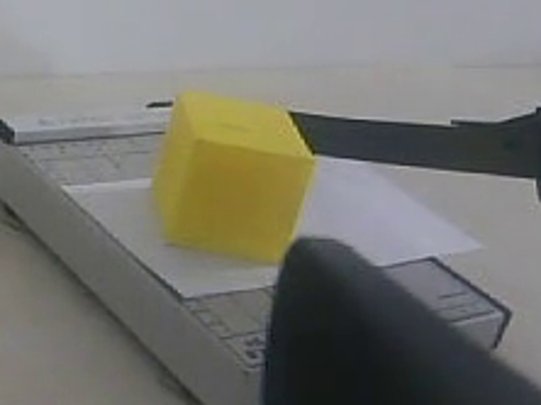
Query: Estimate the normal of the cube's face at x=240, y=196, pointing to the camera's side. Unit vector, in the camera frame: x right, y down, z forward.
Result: x=0.17, y=0.47, z=-0.86
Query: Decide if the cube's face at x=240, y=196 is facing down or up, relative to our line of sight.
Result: down
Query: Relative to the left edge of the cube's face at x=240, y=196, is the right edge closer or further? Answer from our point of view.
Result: further
